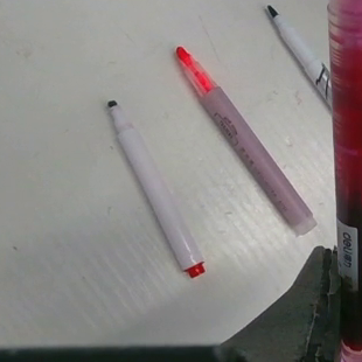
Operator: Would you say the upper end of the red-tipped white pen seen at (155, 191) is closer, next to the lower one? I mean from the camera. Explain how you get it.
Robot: Ends: upper (110, 101); lower (198, 275)
Axis, lower to upper (right, down, forward): (-0.42, -0.90, 0.14)
Result: no
